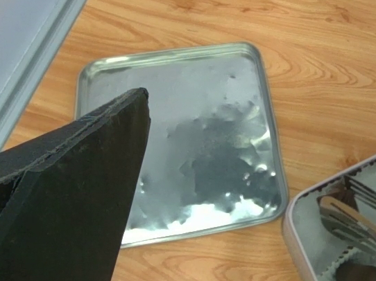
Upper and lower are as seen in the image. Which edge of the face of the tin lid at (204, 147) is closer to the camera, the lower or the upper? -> Lower.
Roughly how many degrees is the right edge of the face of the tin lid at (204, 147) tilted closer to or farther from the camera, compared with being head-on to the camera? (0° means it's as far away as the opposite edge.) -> Closer by 5 degrees.
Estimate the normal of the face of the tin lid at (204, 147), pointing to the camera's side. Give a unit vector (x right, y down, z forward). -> [-0.11, -0.34, -0.93]
